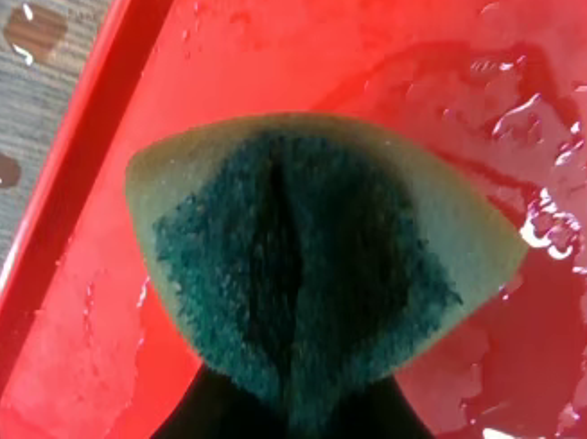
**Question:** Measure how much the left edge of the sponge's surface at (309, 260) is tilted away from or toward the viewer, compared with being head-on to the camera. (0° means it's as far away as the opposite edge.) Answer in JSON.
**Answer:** {"direction": "toward", "degrees": 5}

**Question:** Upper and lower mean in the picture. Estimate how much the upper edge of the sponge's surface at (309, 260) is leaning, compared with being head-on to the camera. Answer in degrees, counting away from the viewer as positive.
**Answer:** 7

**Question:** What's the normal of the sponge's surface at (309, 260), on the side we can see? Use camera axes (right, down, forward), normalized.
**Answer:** x=0.05, y=-0.19, z=-0.98

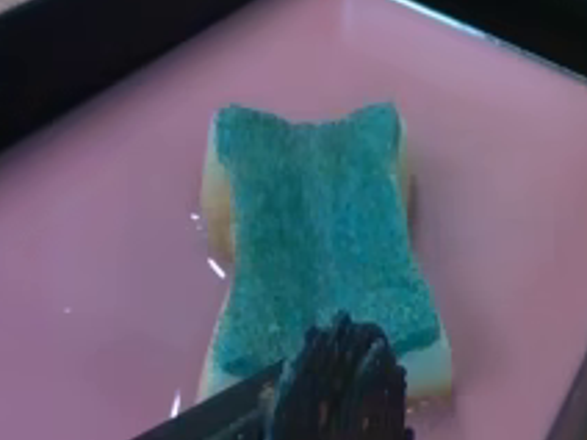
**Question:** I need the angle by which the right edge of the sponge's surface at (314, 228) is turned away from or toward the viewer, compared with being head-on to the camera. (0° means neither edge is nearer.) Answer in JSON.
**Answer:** {"direction": "toward", "degrees": 2}

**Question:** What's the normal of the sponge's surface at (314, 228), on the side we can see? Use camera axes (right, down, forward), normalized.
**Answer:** x=-0.04, y=-0.61, z=-0.79

